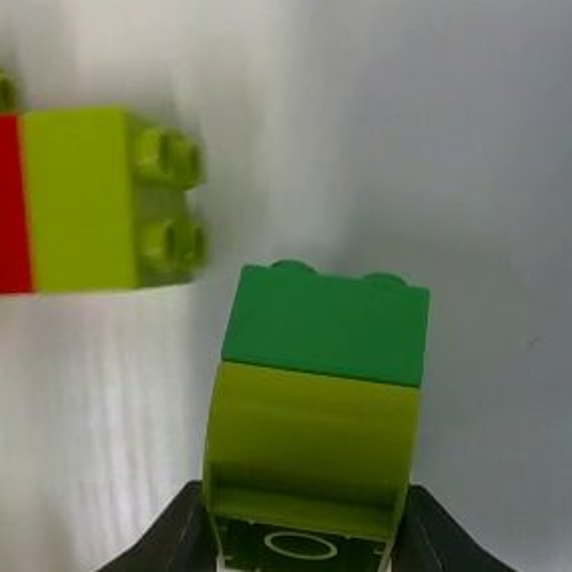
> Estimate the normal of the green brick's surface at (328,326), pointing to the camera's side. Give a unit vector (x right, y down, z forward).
[-0.01, -0.58, -0.82]
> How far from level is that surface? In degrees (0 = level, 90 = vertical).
39 degrees.
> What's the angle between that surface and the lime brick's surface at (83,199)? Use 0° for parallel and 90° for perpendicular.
37 degrees.
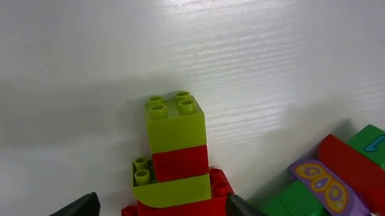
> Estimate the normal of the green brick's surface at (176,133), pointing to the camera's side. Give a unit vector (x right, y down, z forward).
[0.16, 0.30, -0.94]
